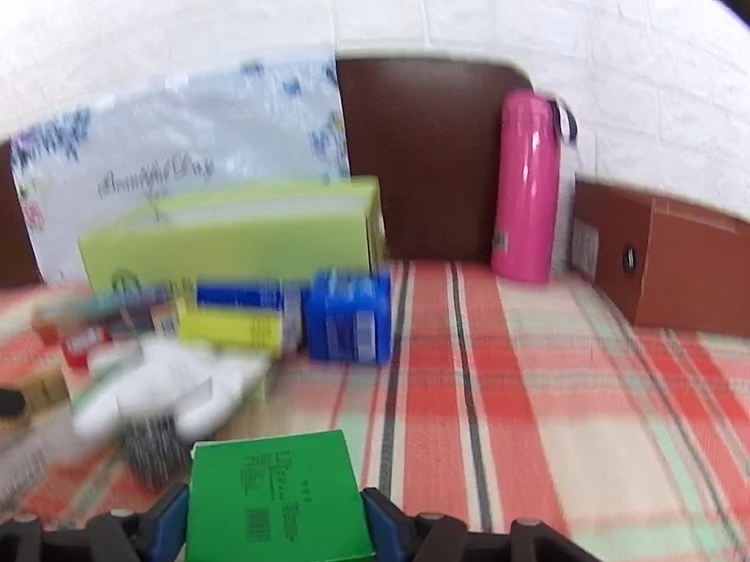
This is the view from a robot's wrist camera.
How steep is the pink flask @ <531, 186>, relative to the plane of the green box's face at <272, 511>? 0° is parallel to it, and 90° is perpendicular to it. 78 deg
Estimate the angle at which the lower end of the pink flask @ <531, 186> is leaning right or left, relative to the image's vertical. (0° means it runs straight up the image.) left by 7 deg
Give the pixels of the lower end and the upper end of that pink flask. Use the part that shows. <515, 280> and <538, 92>
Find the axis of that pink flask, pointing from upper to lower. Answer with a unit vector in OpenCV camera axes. x=-0.15, y=0.97, z=0.18
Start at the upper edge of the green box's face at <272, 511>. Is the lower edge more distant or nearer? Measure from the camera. nearer
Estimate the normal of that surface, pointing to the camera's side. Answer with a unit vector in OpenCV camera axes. x=0.00, y=-0.94, z=-0.33
